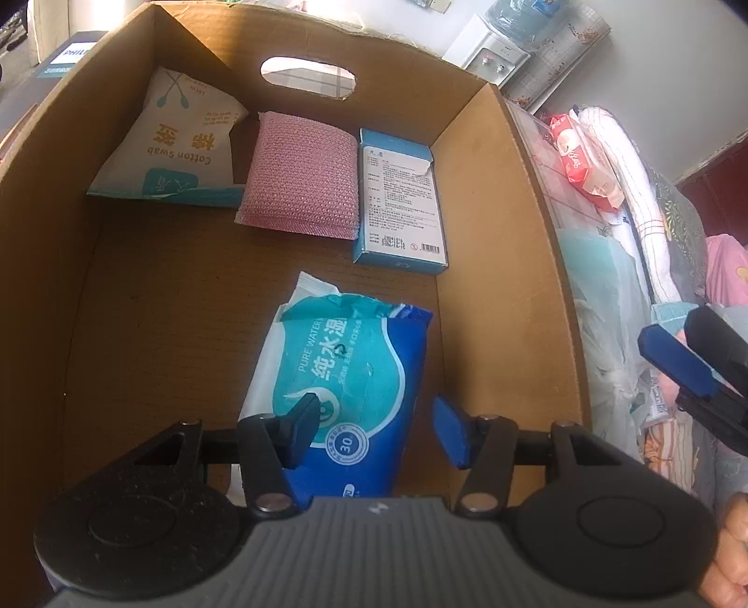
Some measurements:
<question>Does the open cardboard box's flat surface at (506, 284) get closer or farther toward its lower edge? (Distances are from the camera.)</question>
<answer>Closer.</answer>
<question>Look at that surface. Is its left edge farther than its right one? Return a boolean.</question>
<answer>True</answer>
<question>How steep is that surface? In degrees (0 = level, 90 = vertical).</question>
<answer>87°.</answer>
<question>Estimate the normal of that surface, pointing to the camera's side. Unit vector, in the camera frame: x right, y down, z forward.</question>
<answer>[-0.90, -0.13, -0.41]</answer>
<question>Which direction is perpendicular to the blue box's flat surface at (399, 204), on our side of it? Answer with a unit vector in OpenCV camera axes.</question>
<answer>[0.36, -0.34, -0.87]</answer>
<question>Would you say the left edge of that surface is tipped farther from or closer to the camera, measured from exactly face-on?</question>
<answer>Closer to the camera.</answer>
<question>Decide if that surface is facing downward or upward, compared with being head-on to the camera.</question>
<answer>Upward.</answer>
